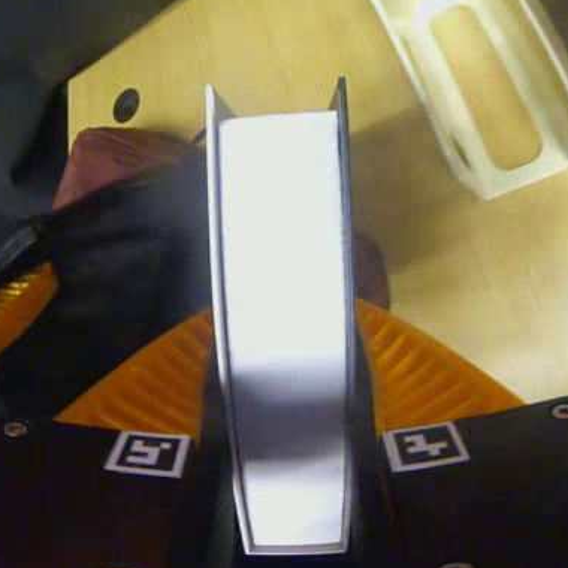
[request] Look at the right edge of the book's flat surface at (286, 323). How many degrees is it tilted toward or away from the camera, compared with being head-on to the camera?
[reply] 4 degrees toward
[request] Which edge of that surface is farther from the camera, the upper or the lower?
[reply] lower
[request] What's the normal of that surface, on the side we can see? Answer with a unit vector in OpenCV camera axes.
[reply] (-0.07, 0.14, -0.99)
